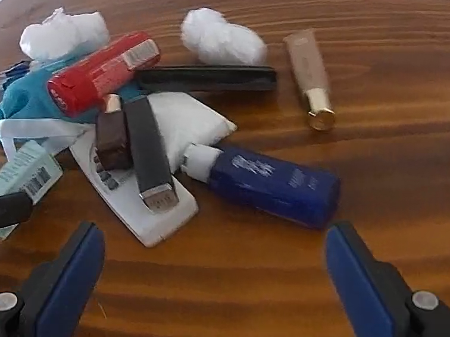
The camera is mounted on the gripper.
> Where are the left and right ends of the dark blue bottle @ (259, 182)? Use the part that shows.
(183, 155) and (335, 209)
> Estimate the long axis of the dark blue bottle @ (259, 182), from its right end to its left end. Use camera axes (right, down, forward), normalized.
[-0.84, -0.31, 0.44]
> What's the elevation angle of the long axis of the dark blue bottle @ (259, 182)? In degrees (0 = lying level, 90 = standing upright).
1°
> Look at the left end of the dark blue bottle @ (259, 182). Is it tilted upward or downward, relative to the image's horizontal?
upward
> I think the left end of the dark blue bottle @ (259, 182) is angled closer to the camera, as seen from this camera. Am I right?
no
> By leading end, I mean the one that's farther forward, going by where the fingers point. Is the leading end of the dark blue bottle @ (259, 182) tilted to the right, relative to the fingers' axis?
no
